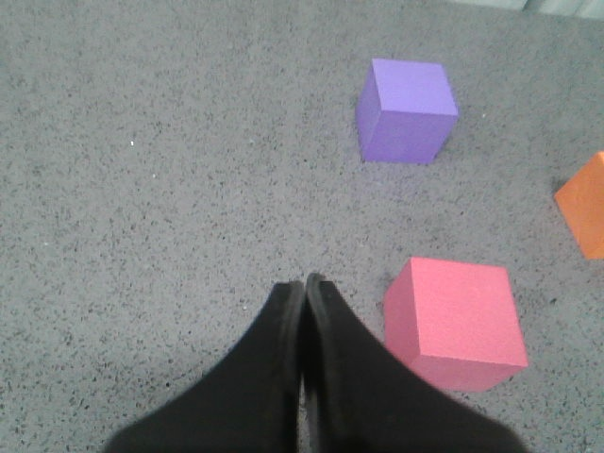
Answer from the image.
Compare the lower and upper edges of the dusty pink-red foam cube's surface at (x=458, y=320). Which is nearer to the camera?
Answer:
lower
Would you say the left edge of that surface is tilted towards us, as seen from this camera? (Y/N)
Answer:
Y
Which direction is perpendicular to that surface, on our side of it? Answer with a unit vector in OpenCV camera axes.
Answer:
(0.12, -0.54, -0.84)
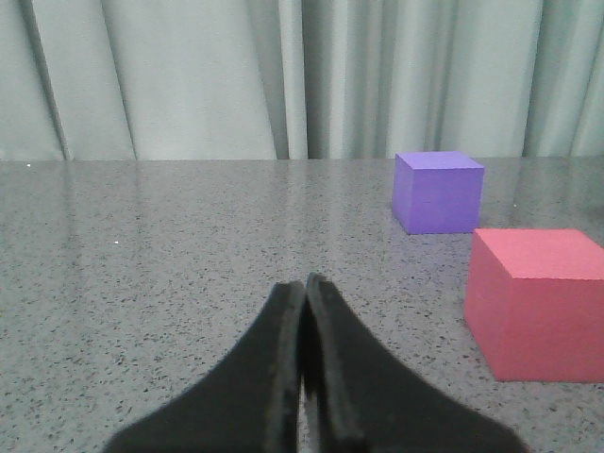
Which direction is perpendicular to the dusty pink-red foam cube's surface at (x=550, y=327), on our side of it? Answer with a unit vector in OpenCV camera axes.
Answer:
(-0.06, 0.39, -0.92)
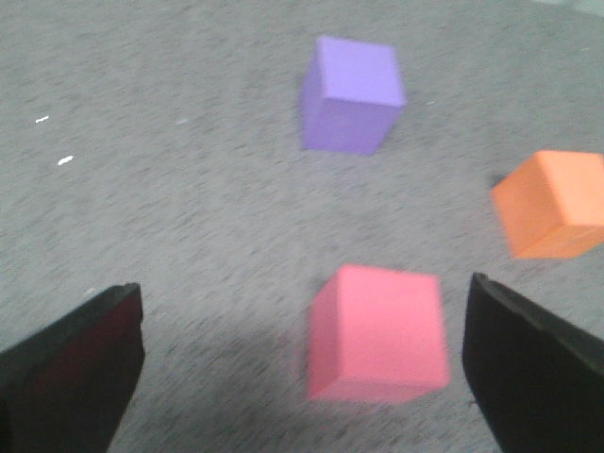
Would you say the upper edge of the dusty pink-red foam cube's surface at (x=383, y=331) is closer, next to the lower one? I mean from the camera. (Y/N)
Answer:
N
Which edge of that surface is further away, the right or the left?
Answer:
right
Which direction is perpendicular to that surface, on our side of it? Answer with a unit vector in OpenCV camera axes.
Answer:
(0.22, -0.45, -0.87)
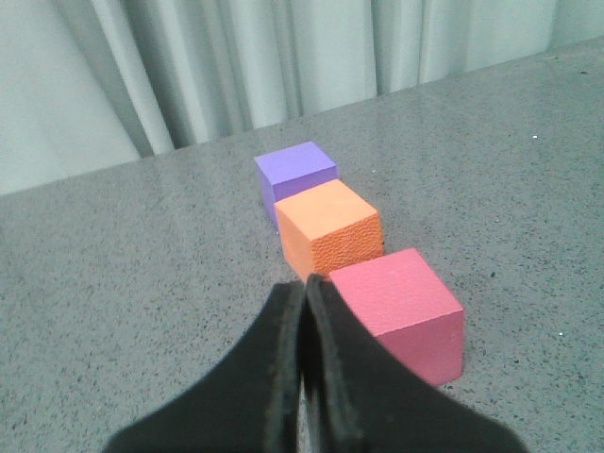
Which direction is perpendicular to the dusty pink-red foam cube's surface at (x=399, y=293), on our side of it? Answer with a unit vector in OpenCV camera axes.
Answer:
(-0.16, -0.80, -0.57)
